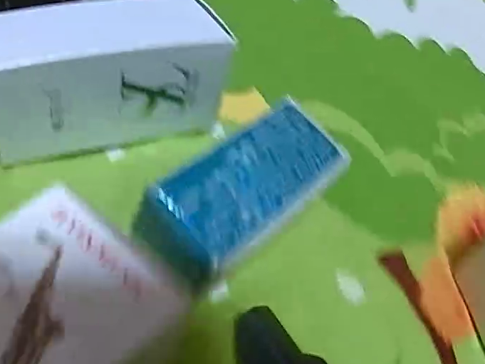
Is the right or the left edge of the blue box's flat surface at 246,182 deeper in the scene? right
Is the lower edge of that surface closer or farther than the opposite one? closer
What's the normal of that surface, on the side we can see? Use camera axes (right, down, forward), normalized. (0.40, -0.51, -0.76)
